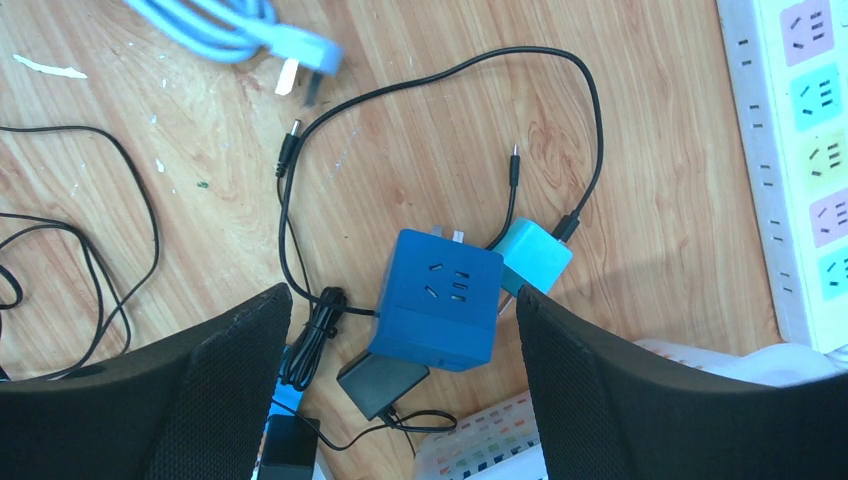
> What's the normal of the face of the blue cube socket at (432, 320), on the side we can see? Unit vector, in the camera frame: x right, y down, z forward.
x=0.22, y=-0.36, z=-0.90
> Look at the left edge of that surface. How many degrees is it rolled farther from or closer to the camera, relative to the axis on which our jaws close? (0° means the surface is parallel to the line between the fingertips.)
closer by 13°
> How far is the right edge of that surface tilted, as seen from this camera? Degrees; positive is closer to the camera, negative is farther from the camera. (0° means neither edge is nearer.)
-14
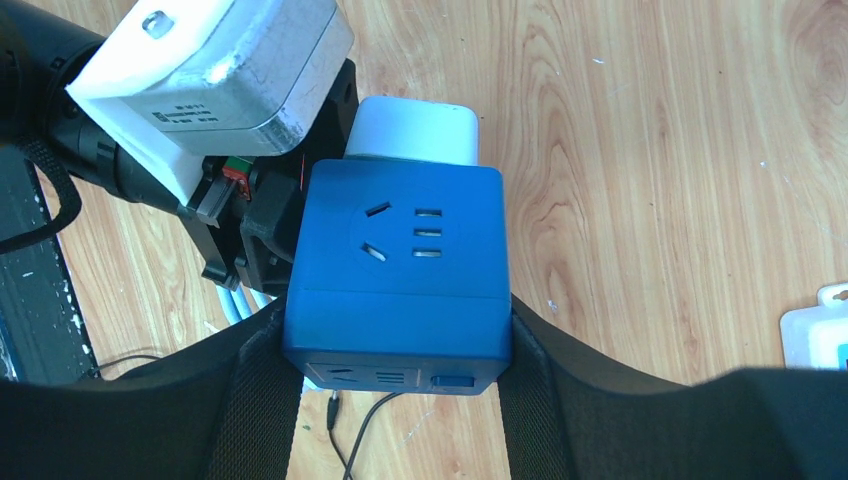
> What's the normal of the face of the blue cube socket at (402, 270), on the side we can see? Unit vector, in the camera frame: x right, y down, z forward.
x=0.06, y=-0.45, z=-0.89
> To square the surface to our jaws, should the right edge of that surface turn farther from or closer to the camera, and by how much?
turn it closer to the camera by 3°
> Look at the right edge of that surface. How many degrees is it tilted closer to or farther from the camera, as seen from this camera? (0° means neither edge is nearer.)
farther by 1°
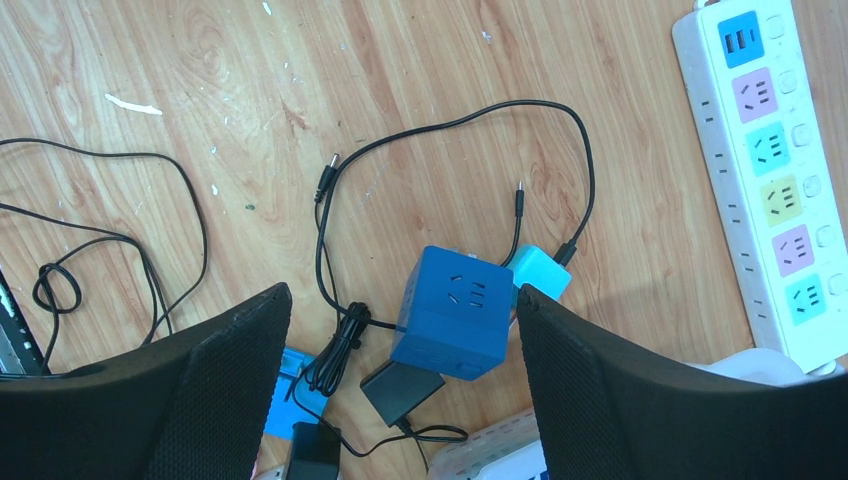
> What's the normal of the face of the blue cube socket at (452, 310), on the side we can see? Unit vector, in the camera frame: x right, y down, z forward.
x=0.24, y=-0.48, z=-0.84
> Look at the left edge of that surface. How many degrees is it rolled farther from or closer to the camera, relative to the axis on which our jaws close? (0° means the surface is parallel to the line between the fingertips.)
closer by 14°
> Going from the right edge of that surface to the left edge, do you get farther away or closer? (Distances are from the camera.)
closer
